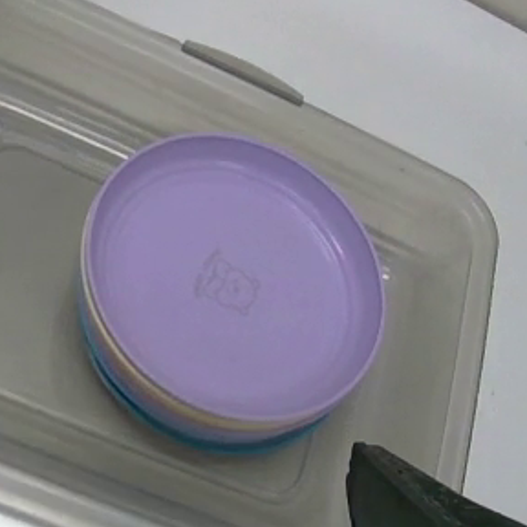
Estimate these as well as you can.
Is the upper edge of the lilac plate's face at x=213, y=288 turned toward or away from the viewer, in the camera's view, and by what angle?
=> away from the viewer by 33 degrees
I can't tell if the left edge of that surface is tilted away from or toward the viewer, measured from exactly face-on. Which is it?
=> toward the viewer
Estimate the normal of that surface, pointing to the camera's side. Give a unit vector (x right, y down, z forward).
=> (0.36, -0.54, -0.76)
